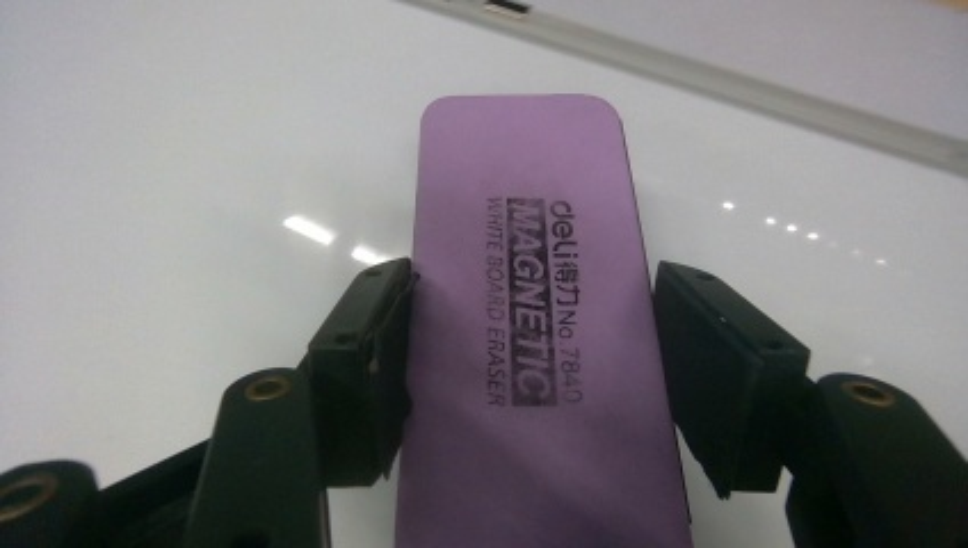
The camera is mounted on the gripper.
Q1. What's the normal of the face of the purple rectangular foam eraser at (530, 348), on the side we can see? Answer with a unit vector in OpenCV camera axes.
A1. (-0.03, -0.43, -0.90)

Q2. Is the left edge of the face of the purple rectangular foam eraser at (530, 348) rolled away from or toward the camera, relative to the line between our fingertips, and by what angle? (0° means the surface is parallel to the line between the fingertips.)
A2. Away from the camera by 2°

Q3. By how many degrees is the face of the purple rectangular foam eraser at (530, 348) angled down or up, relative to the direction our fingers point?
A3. Up by 43°

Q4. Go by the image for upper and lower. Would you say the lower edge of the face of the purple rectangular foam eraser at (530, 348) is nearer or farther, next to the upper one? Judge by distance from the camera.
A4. Nearer

